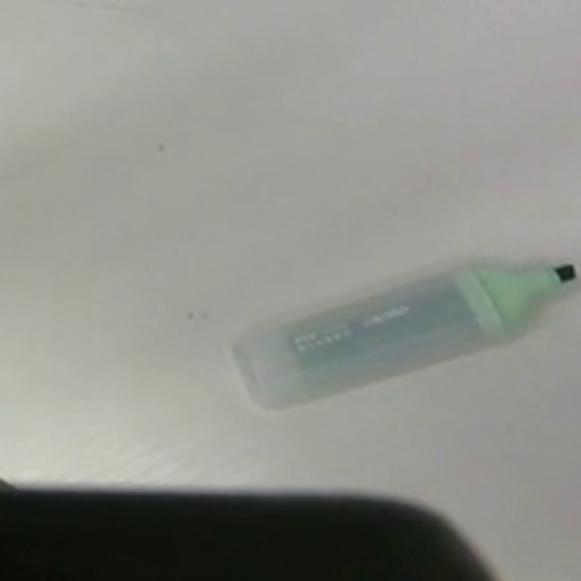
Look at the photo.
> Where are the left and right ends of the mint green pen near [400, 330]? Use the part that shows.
[245, 379] and [579, 274]
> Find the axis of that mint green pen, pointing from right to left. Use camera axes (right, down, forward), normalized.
[-0.92, 0.38, 0.08]
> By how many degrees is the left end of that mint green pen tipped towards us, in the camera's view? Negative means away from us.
-1
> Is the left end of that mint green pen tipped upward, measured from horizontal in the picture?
No.
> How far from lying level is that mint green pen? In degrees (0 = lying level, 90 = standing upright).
5 degrees.
